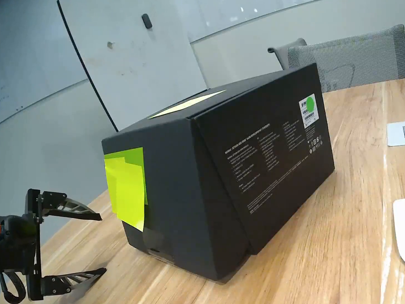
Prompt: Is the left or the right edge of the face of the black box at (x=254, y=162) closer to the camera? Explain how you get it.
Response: Normal (right, down, forward): x=0.58, y=-0.03, z=-0.82
Result: the left edge

